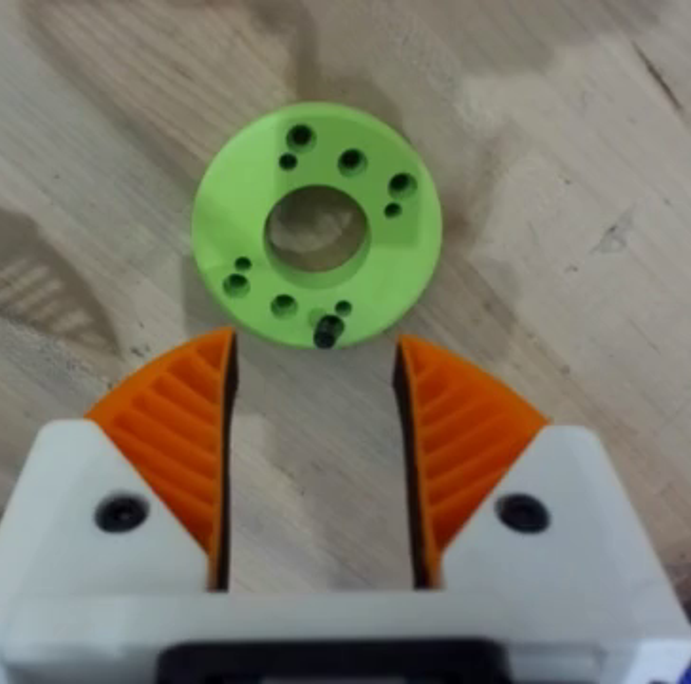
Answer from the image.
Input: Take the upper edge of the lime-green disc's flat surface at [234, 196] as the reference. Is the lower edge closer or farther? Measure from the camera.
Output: Farther.
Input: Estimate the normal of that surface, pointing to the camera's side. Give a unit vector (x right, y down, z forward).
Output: [0.07, 0.43, -0.90]
